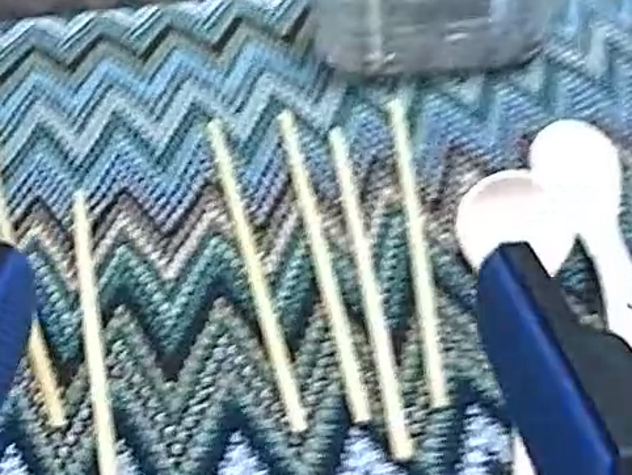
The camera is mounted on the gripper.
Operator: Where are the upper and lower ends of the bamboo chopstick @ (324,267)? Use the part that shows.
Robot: (282,111) and (364,423)
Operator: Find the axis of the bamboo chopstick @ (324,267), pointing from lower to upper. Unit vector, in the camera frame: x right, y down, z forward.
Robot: (-0.18, -0.69, 0.71)
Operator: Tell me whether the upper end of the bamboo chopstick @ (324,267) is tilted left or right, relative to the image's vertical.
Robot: Left
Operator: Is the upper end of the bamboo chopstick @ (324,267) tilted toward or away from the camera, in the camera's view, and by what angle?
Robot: Away from the camera by 45 deg
